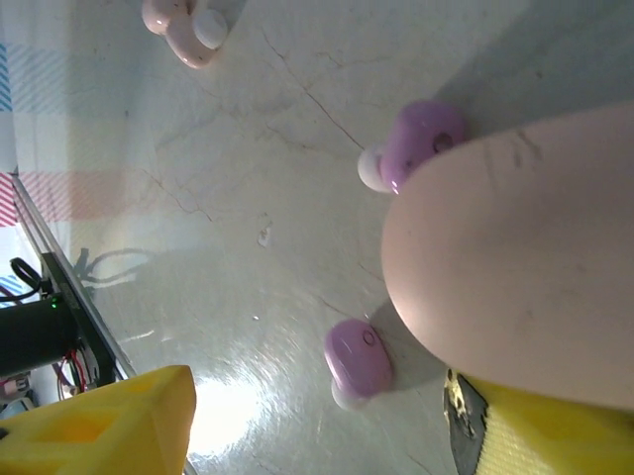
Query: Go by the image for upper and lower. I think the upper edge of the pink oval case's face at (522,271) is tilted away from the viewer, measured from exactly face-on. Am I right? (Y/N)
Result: N
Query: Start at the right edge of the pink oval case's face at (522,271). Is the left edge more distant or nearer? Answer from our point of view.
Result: more distant
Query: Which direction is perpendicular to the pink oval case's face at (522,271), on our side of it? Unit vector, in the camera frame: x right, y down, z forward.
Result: [-0.72, 0.18, -0.67]
